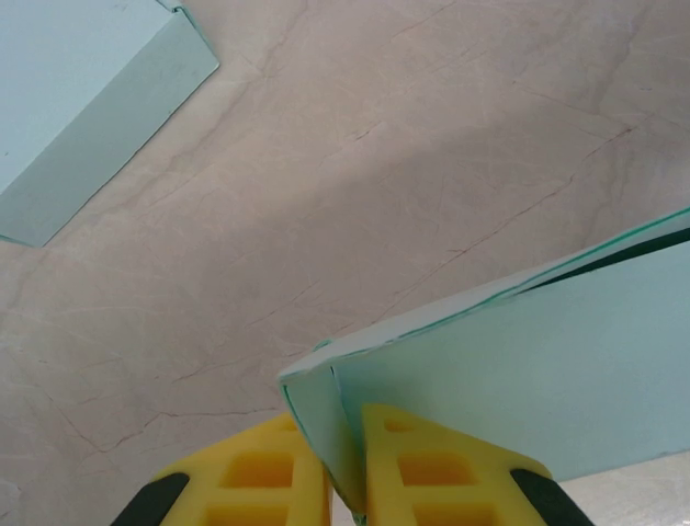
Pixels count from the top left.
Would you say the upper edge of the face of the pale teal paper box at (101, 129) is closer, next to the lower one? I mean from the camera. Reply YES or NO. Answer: YES
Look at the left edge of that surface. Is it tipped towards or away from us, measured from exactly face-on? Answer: Towards us
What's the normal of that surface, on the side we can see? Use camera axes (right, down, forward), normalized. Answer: x=0.70, y=0.63, z=-0.34
